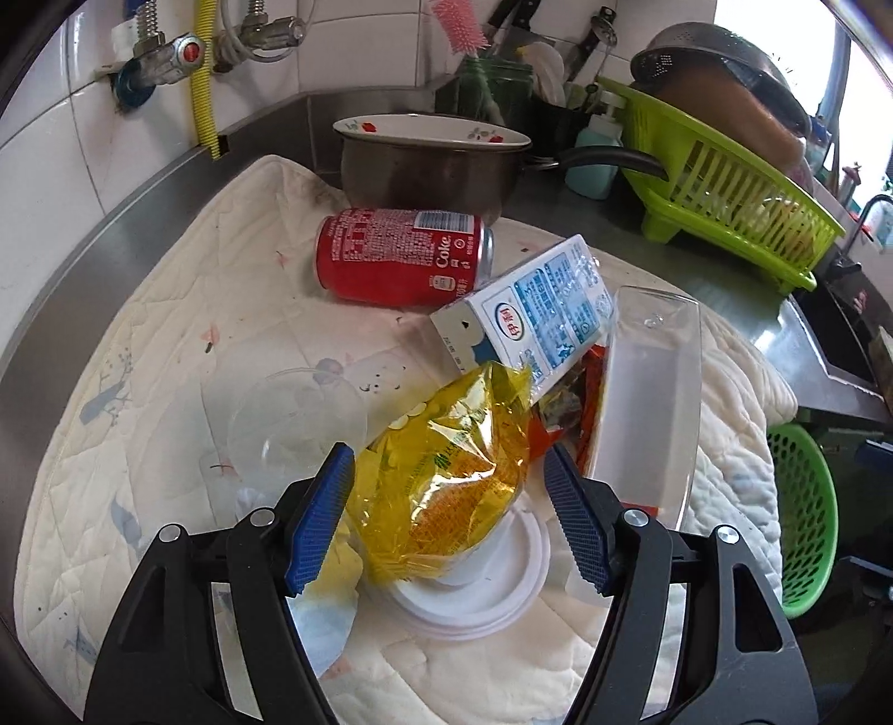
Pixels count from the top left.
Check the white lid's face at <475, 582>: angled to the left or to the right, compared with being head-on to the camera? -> To the right.
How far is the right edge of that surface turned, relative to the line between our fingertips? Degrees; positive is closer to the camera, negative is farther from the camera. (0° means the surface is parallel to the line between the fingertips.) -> -8
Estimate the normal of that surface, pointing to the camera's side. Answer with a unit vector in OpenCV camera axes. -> (0.14, -0.54, -0.83)
